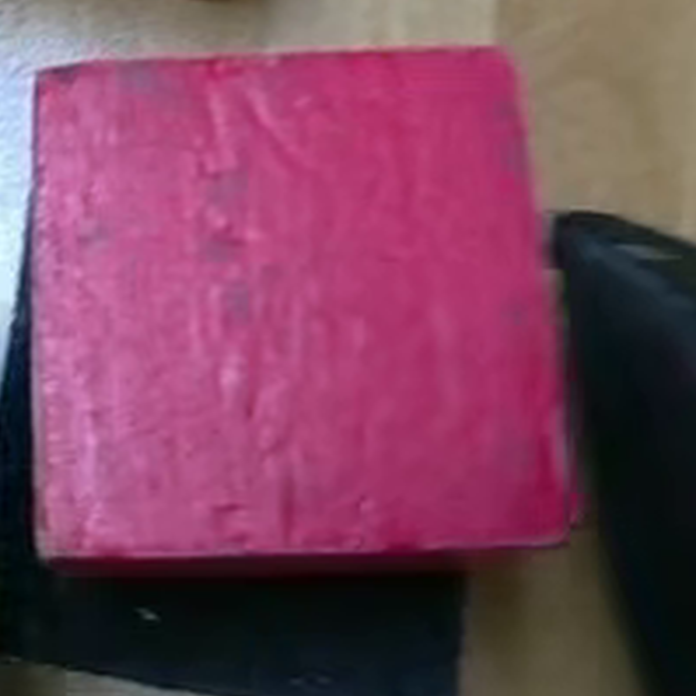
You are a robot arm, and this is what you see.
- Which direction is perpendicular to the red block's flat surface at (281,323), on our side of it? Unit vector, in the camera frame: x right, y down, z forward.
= x=0.10, y=-0.20, z=-0.97
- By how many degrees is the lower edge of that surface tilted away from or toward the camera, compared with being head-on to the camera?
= toward the camera by 12 degrees
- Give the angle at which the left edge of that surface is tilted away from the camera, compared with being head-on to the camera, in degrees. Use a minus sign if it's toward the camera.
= -3
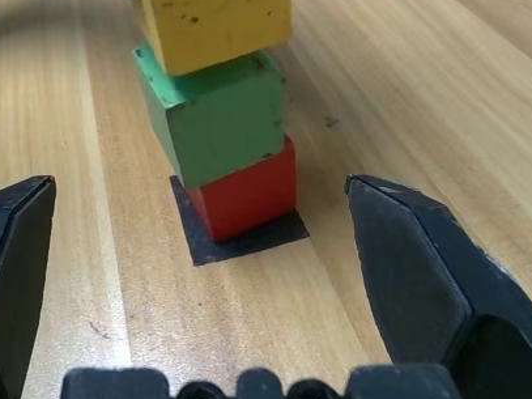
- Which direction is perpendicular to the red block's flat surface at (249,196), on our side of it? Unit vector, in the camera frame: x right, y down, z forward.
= x=0.47, y=0.64, z=-0.61
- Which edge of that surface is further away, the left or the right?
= the right edge
